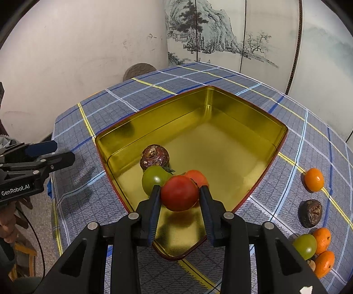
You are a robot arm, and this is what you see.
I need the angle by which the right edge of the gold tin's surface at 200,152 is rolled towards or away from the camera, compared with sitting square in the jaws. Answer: 2° towards the camera.
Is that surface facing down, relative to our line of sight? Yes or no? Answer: No.
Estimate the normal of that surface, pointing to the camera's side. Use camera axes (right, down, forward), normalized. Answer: [-0.05, -0.67, -0.74]
